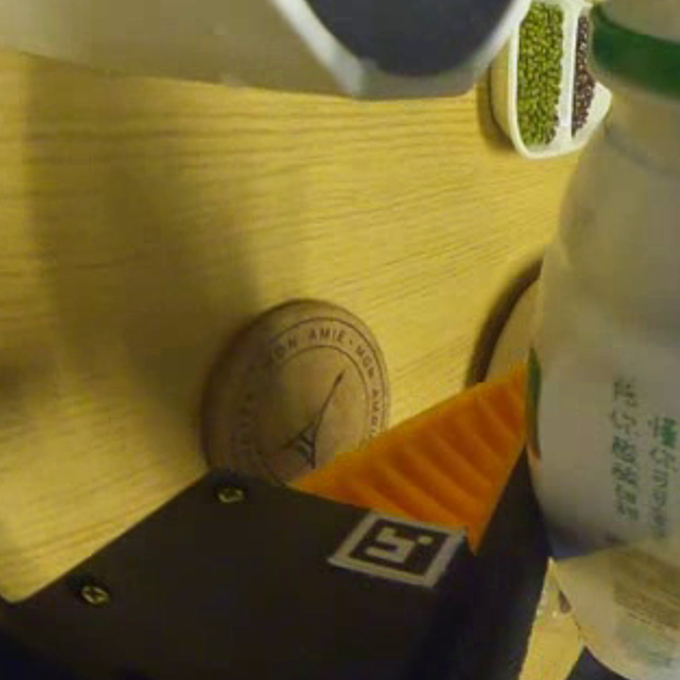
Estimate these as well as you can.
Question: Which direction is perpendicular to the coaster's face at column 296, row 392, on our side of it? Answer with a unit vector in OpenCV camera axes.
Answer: [0.83, 0.10, -0.55]

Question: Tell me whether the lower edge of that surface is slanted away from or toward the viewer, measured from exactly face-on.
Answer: Away

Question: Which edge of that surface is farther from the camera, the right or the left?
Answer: Right

